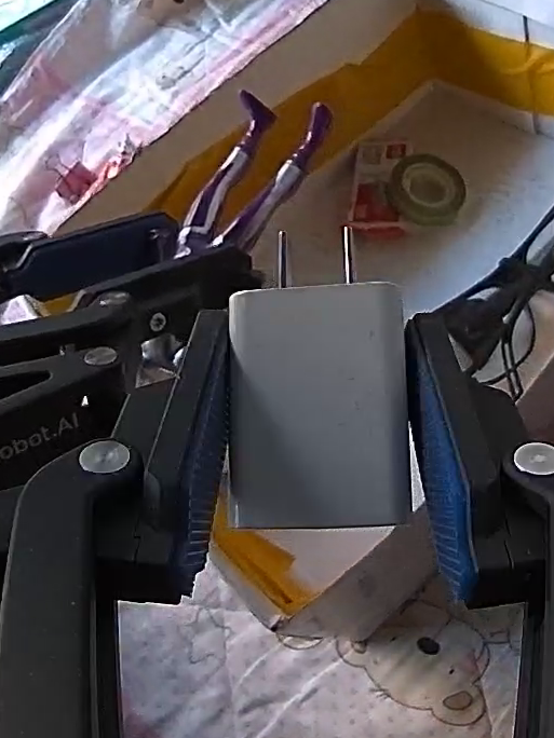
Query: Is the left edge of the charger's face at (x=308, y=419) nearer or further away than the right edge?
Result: Further away.
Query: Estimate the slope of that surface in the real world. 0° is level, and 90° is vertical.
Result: 23 degrees.
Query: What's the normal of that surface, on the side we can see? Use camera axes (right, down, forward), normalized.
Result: [-0.18, -0.06, -0.98]
